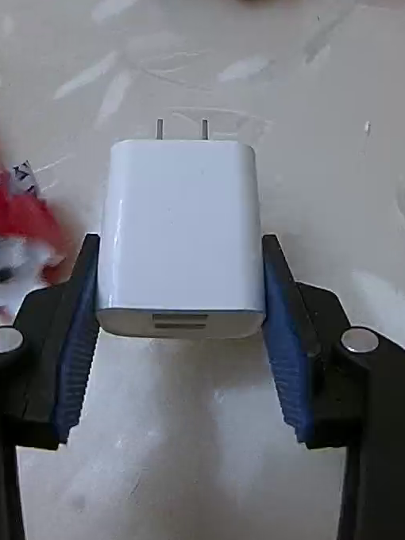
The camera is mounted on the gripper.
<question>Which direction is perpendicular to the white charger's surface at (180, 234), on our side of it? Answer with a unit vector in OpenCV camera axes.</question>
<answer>(0.05, -0.35, -0.94)</answer>
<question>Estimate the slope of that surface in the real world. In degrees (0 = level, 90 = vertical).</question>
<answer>18 degrees</answer>
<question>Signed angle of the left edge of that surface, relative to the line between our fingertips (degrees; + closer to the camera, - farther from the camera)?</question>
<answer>1</answer>
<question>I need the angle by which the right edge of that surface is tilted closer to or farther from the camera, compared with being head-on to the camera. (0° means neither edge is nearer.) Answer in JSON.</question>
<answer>{"direction": "farther", "degrees": 1}</answer>
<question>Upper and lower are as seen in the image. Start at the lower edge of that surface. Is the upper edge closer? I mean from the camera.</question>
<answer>no</answer>
